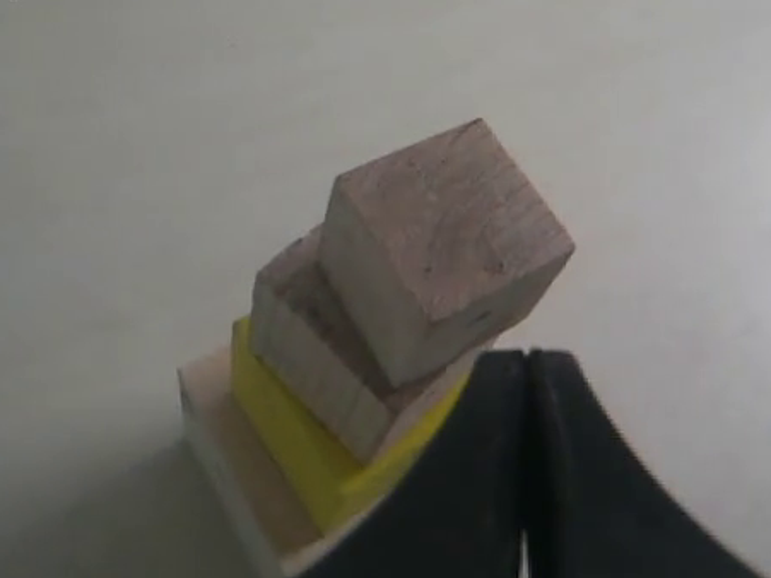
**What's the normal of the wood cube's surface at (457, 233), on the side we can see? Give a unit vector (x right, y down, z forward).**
x=0.14, y=-0.41, z=-0.90

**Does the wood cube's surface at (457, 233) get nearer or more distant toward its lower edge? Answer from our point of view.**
nearer

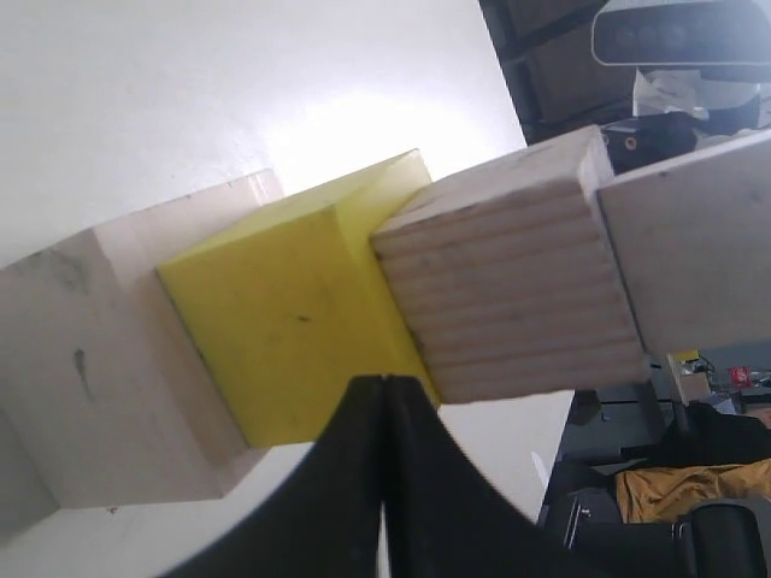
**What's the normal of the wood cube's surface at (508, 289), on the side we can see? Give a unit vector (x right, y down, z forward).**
x=-0.32, y=0.53, z=-0.78

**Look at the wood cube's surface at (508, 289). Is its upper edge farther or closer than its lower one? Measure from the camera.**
closer

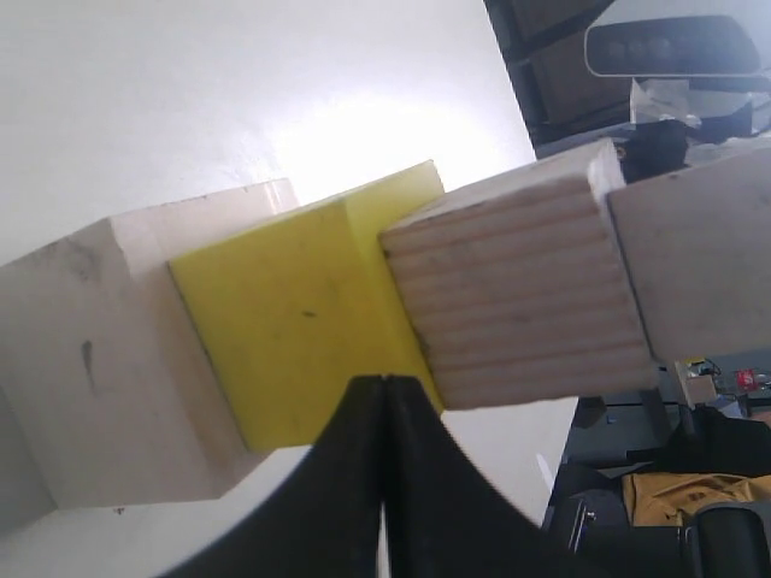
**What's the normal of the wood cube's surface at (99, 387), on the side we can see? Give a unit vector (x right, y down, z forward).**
x=-0.41, y=0.36, z=-0.84

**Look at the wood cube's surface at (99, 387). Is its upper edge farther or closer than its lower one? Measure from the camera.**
closer

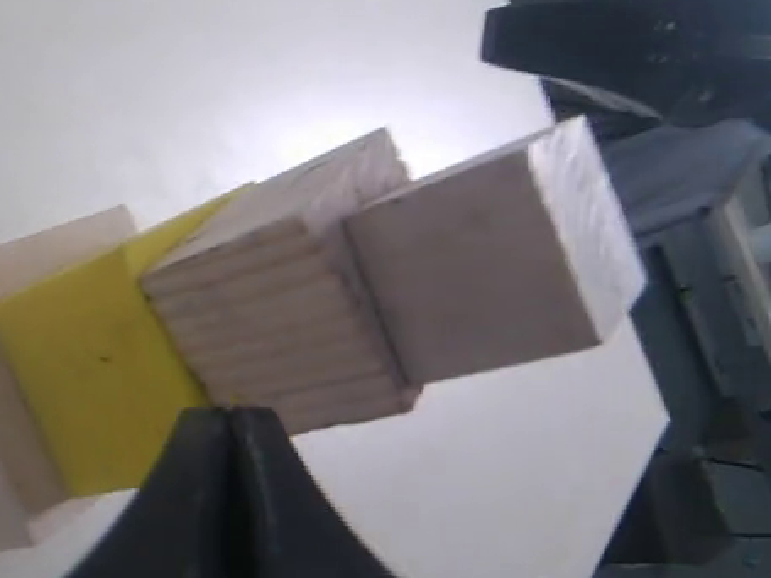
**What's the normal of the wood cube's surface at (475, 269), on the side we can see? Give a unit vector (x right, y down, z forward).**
x=-0.42, y=0.28, z=-0.86

